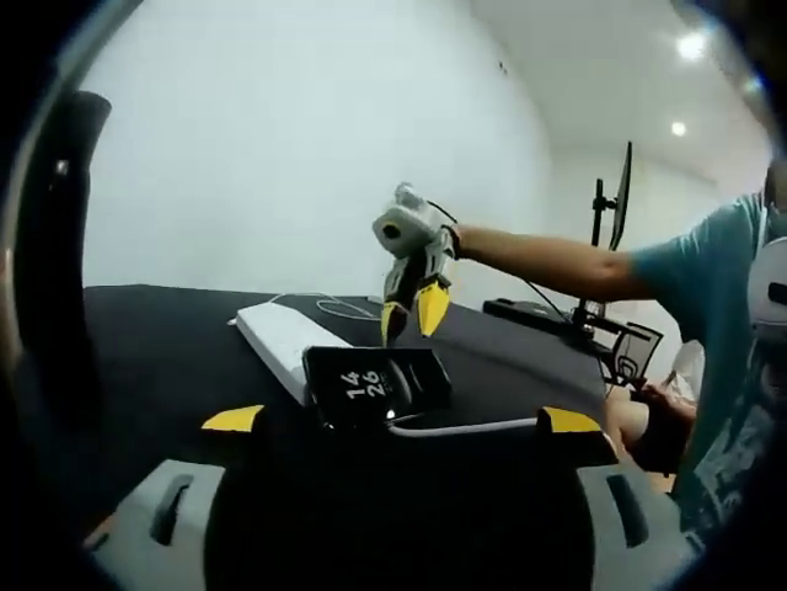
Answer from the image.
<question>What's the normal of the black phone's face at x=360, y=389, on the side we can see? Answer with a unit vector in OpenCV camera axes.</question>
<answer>[0.57, -0.57, -0.59]</answer>
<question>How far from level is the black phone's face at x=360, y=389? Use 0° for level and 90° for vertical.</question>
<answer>41°</answer>
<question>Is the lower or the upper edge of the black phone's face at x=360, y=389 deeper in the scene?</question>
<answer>upper</answer>
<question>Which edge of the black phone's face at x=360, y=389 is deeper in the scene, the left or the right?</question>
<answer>right</answer>
